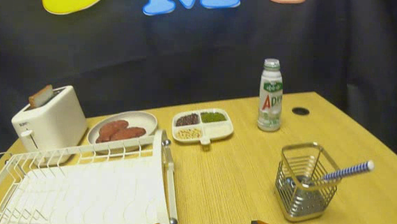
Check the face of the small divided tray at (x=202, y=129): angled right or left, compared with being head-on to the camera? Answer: left
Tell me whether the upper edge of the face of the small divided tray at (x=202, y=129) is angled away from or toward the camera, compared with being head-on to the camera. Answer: away from the camera
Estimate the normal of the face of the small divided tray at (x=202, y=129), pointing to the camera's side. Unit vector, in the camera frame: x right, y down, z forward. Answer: [-0.11, -0.88, -0.46]
